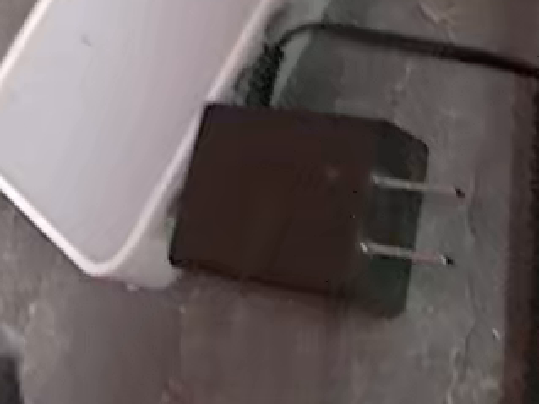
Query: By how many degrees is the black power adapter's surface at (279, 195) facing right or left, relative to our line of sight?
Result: 34 deg left
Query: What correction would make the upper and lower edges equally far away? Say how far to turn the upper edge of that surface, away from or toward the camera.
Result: Turn it 15 deg toward the camera
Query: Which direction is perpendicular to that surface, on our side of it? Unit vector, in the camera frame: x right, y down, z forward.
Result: (-0.55, -0.21, -0.81)
